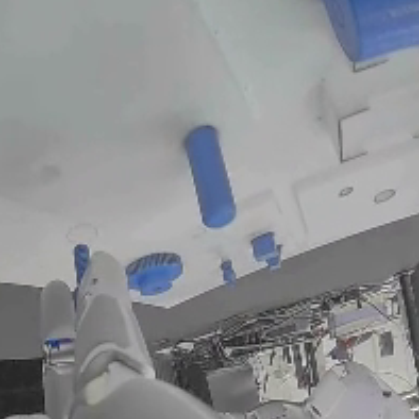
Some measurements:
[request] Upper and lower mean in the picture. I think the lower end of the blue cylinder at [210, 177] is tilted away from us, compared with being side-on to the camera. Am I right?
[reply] No.
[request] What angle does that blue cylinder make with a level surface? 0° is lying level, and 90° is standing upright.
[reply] 85°.
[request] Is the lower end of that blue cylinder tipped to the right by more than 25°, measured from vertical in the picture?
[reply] No.
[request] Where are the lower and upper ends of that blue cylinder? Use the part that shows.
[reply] [223, 226] and [197, 127]
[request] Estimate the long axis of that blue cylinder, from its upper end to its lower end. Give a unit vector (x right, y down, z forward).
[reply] [0.24, 0.84, -0.49]
